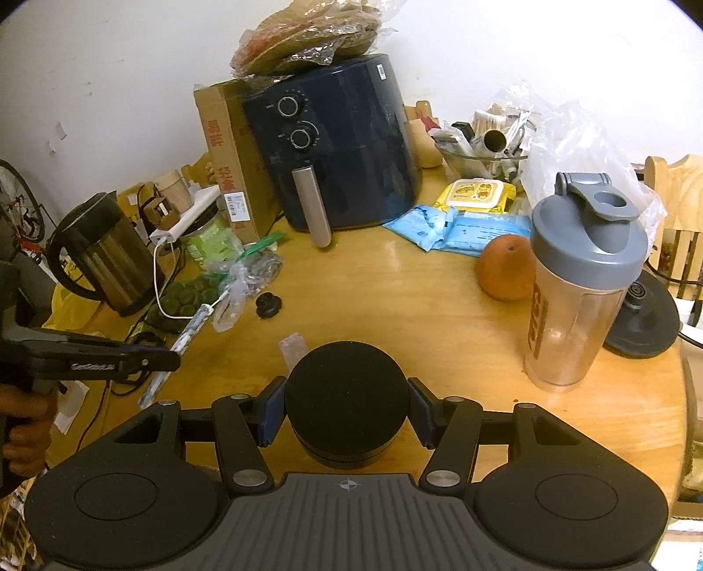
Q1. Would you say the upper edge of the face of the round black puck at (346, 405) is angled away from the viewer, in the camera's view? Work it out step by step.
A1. Normal (right, down, forward): (-0.02, -0.71, -0.71)
Result: yes

